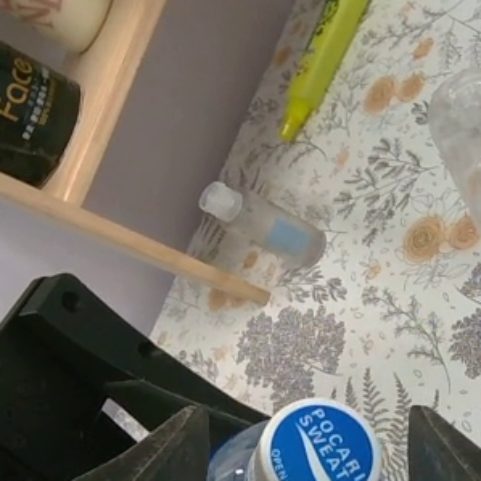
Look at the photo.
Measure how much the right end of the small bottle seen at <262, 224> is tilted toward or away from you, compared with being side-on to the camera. 23° away
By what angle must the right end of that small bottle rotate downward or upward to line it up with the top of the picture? Turn it 28° up
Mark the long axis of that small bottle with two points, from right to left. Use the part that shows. <321, 255> and <202, 192>
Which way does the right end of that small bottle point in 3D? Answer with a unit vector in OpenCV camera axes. (0.83, 0.41, 0.37)
